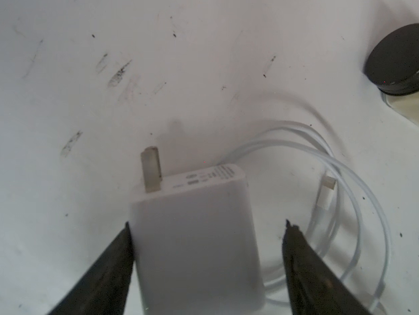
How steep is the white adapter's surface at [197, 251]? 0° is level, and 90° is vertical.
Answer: 11°
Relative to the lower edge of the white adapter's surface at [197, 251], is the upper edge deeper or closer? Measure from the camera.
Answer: Closer
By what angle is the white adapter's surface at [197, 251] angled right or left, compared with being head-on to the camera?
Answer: 6° right
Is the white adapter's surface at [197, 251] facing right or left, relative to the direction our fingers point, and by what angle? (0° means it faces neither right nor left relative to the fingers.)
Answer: 8° right
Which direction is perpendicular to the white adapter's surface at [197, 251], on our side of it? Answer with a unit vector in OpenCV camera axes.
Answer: [0.15, 0.17, -0.97]
